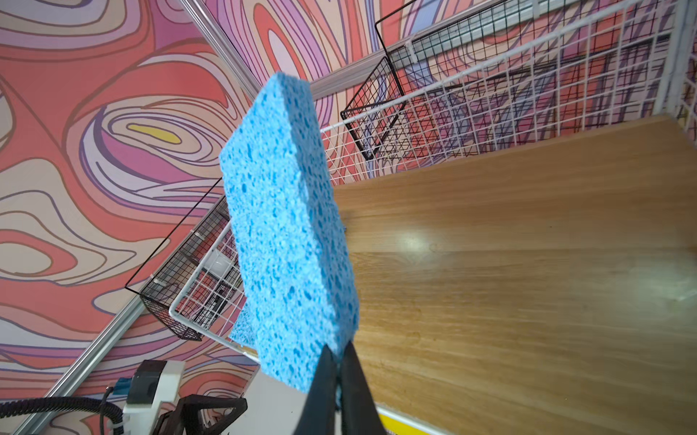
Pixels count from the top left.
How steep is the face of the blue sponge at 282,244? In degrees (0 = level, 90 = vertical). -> 47°
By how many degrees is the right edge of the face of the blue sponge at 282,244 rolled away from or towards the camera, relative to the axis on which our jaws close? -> towards the camera by 44°
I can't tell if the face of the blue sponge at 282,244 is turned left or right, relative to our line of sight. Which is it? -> left
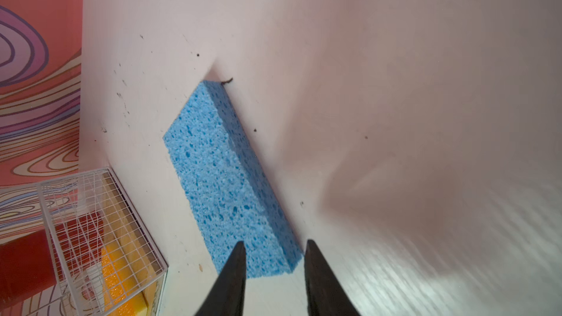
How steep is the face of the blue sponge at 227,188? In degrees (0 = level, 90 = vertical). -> 0°
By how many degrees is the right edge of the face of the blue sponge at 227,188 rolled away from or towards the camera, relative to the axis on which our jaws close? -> towards the camera by 36°
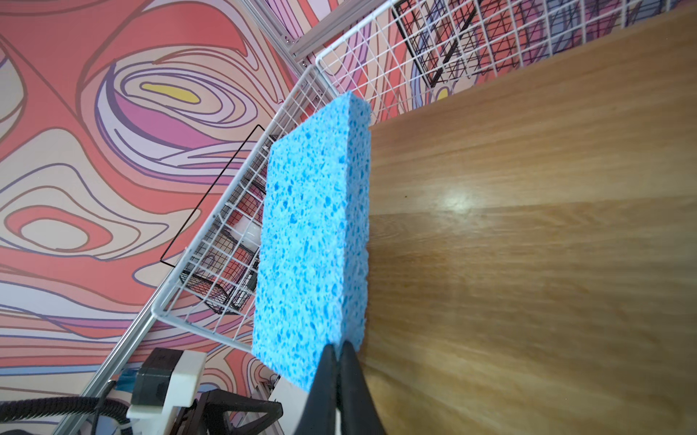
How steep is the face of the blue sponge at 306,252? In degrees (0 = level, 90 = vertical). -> 26°
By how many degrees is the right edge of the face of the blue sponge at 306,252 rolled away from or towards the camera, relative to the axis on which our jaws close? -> towards the camera by 44°
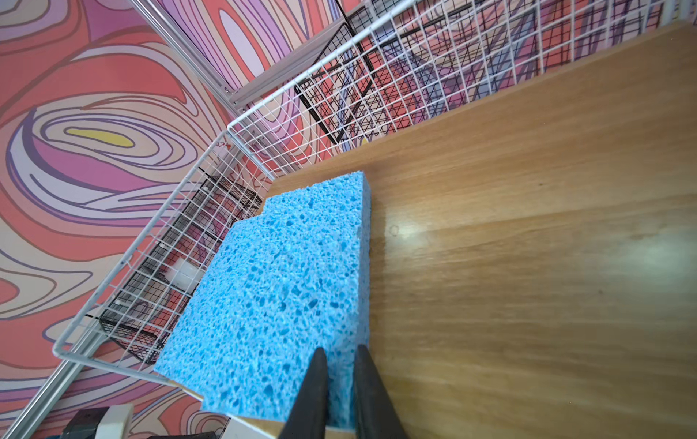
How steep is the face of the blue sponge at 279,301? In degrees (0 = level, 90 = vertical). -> 2°
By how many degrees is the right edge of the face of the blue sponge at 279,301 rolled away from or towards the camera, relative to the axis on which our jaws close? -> towards the camera by 31°
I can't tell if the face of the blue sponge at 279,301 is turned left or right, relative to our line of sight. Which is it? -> left
